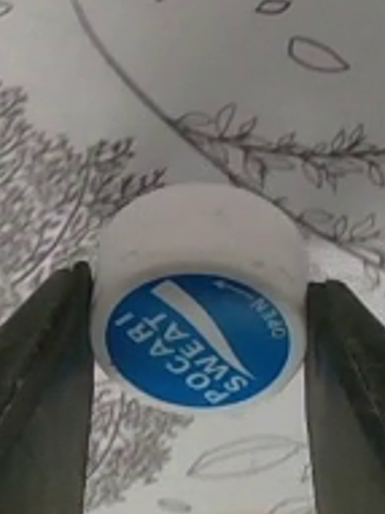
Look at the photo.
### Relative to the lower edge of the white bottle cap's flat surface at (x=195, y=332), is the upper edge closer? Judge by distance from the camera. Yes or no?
yes

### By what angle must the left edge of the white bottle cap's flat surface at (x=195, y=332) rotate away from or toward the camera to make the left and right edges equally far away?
turn it 1° toward the camera

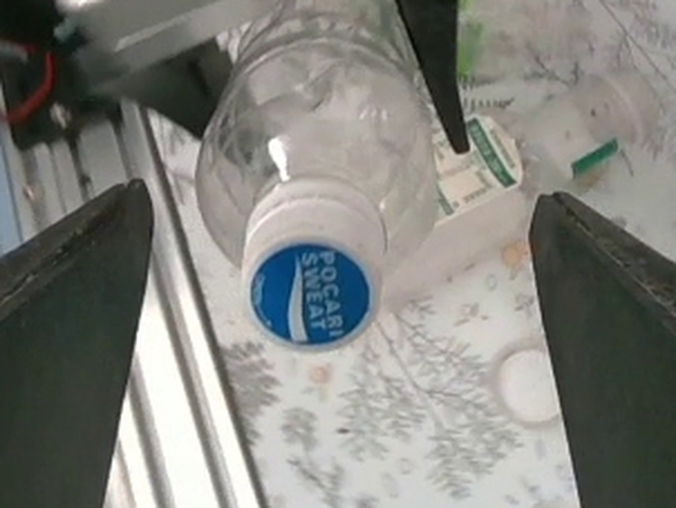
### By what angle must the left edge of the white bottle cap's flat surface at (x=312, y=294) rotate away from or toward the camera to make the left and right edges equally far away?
turn it 3° toward the camera

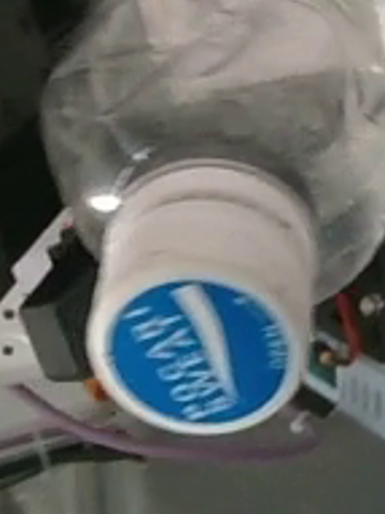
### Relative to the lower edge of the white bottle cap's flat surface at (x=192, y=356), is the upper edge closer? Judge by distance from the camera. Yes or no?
yes

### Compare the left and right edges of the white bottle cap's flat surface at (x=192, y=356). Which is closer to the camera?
right

